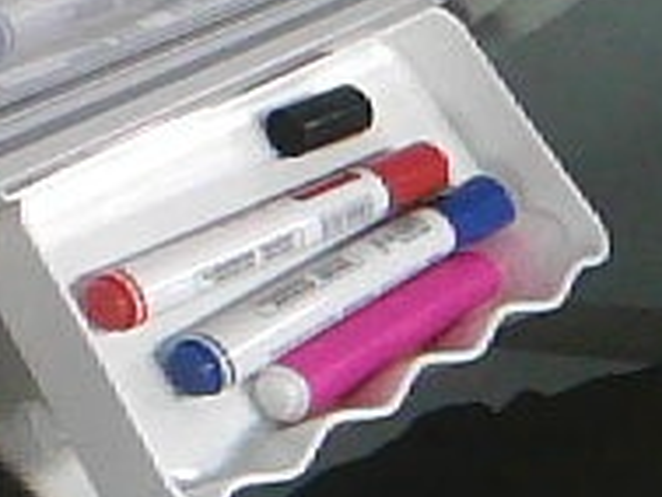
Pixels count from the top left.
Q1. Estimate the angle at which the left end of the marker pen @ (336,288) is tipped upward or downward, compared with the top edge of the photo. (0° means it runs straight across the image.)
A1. down by 29°

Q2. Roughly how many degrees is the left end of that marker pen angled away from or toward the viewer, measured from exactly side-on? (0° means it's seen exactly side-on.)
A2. toward by 48°

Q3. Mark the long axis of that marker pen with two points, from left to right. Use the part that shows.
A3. (170,380) and (508,193)

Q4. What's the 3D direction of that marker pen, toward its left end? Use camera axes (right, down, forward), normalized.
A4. x=-0.57, y=0.35, z=-0.74

